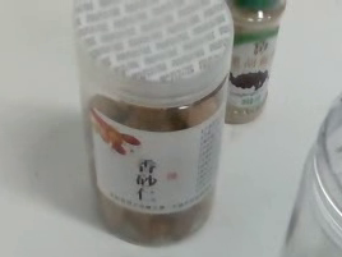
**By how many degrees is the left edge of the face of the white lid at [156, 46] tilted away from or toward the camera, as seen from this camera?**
2° toward

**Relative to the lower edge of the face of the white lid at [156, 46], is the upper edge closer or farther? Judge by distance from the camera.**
Farther

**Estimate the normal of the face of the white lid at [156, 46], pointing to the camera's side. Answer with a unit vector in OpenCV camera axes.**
x=0.04, y=-0.63, z=-0.78

